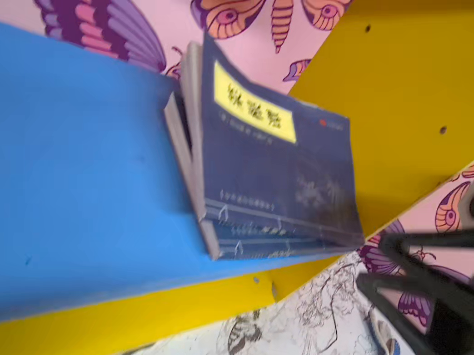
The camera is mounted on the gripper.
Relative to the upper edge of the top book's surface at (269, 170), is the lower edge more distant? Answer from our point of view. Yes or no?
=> No.
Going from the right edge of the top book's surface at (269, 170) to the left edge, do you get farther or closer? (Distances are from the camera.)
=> Closer.
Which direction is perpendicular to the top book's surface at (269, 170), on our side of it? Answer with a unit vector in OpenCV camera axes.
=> [0.59, -0.44, -0.68]
